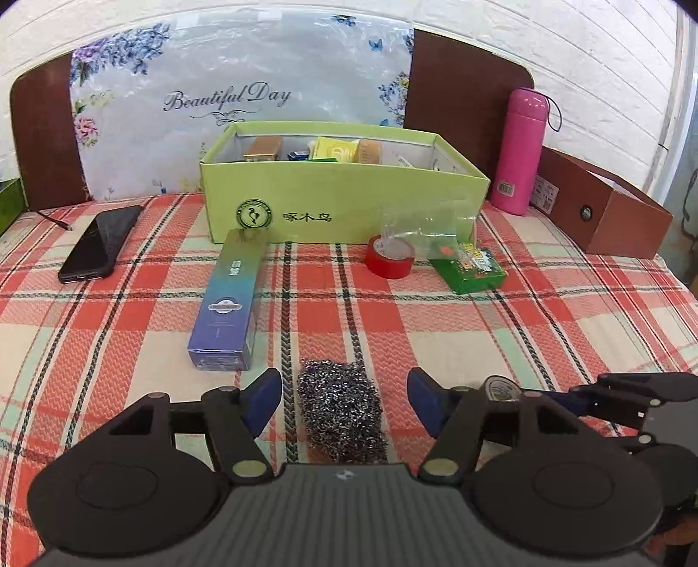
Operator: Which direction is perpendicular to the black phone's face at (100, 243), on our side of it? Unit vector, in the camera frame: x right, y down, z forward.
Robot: [0.11, -0.76, -0.63]
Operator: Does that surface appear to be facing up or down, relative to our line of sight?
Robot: Up.
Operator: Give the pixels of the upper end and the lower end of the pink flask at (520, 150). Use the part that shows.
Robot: (530, 89) and (506, 212)
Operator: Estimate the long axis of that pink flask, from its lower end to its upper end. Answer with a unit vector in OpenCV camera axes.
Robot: [0.05, -0.82, -0.57]
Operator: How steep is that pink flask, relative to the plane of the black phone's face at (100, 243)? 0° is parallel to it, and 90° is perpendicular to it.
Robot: 84 degrees.
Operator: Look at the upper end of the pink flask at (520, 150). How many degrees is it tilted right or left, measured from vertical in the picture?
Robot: 11 degrees right.
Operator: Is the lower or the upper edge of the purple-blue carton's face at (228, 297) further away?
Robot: The upper edge.
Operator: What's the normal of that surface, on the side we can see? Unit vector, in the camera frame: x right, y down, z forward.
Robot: [0.08, -0.75, -0.65]
